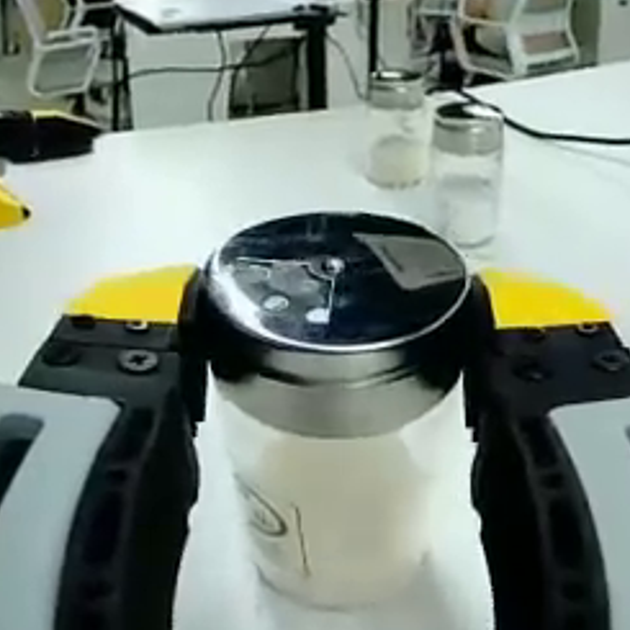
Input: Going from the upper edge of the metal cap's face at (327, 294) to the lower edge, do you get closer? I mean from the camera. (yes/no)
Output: Yes.
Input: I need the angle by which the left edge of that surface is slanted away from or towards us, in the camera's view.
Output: 4 deg away from us.
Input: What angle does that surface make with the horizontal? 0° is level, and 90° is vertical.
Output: 3 deg.
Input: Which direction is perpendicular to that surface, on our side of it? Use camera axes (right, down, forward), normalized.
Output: x=-0.05, y=-0.77, z=-0.64
